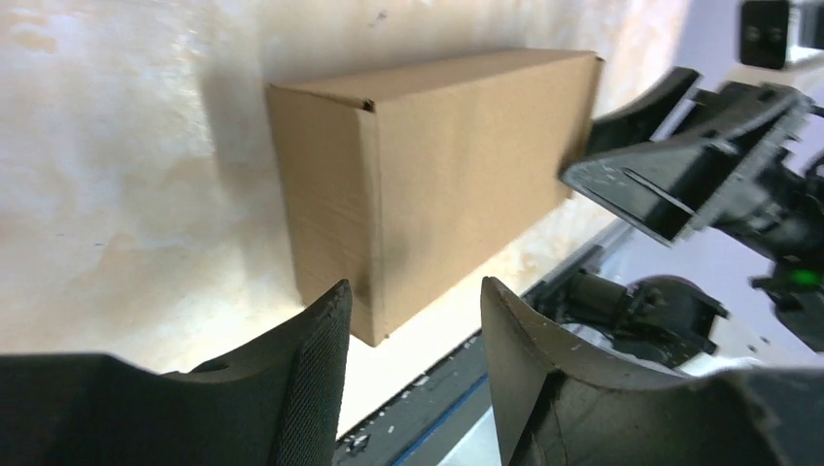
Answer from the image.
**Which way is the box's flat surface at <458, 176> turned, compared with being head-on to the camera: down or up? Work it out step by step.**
Normal (right, down, forward): x=0.74, y=0.33, z=-0.59
Result: down

